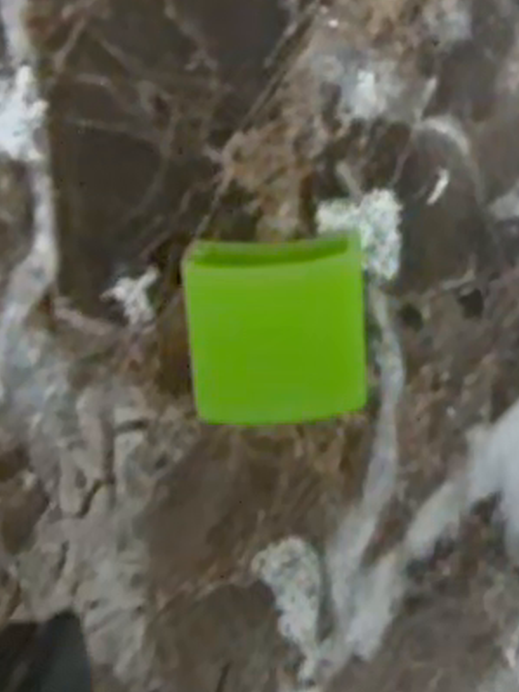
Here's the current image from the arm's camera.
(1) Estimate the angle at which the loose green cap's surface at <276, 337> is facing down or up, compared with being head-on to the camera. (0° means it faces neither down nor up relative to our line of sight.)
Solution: 23 degrees down
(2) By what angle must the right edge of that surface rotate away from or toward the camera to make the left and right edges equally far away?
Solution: Turn it 5 degrees away from the camera
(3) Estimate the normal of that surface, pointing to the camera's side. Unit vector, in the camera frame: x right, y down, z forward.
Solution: [-0.10, 0.39, -0.91]
